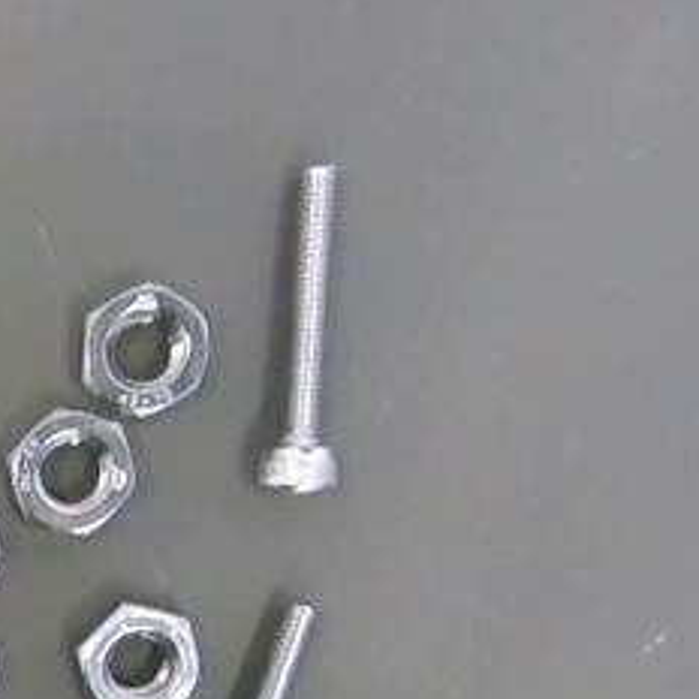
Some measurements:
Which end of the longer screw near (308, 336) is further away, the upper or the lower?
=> The upper end
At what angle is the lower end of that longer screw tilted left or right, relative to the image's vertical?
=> 4° left
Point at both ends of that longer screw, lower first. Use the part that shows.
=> (298, 492) and (319, 168)
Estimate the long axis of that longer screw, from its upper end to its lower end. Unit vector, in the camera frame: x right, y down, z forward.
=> x=-0.01, y=0.99, z=-0.14
